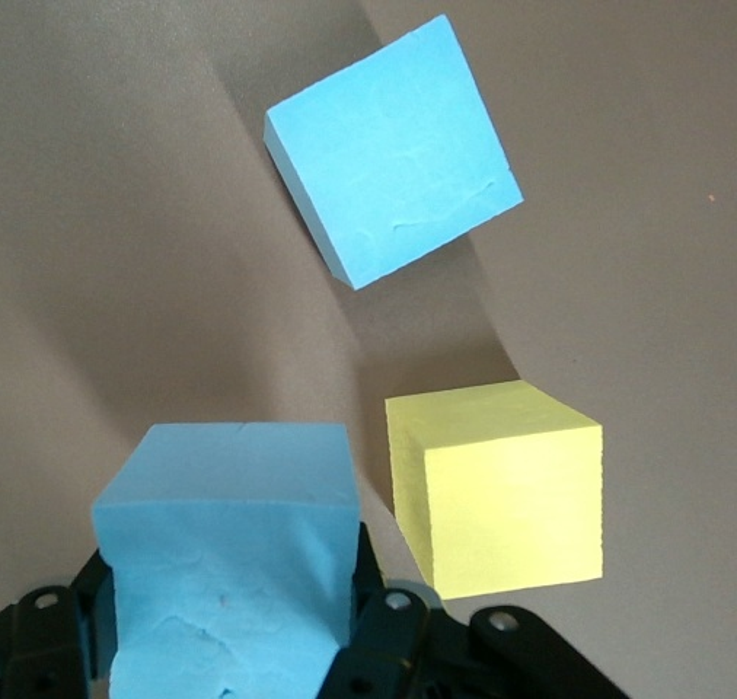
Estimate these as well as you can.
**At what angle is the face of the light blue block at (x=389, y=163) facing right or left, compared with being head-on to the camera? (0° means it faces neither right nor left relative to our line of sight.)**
right by 13°

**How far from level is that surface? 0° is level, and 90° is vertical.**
0°

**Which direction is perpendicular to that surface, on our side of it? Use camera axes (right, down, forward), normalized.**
x=0.19, y=0.21, z=-0.96

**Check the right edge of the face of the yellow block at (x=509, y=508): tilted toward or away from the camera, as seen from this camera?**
away

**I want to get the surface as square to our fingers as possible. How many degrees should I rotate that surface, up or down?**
turn it up by 7°

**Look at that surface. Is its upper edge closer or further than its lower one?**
closer

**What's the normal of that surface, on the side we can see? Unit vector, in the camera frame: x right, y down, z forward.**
x=0.18, y=0.20, z=-0.96

